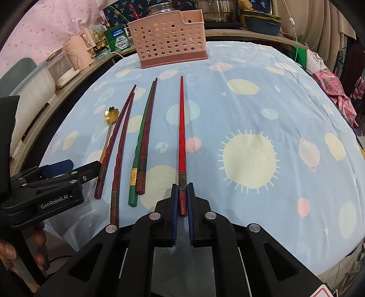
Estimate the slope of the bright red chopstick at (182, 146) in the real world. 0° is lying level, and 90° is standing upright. 0 degrees
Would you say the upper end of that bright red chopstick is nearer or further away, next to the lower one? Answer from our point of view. Further away
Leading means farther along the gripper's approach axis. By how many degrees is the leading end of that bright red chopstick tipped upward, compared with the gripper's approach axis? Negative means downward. 42
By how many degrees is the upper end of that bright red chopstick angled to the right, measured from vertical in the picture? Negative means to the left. 0
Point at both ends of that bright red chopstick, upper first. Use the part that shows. (181, 75) and (182, 216)
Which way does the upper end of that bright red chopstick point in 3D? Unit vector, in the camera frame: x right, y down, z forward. (-0.01, -0.81, 0.58)
